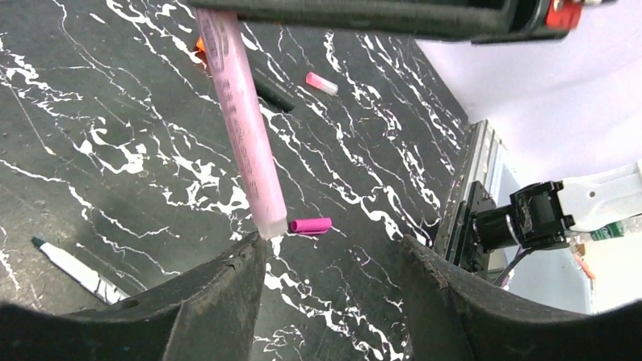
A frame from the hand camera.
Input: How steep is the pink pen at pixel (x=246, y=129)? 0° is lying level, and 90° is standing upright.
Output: 22°.
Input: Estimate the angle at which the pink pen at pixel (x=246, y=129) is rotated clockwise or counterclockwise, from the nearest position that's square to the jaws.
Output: 13° counterclockwise.
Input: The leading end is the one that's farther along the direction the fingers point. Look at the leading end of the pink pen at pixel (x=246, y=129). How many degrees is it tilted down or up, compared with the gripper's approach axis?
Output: 59° up.
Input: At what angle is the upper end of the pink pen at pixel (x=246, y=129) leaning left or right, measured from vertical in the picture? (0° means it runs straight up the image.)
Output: 16° left.
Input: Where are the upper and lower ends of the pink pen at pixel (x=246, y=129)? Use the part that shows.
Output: (x=211, y=6) and (x=276, y=236)
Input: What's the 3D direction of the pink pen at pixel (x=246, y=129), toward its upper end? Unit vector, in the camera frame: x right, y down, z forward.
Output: x=-0.21, y=-0.94, z=-0.28
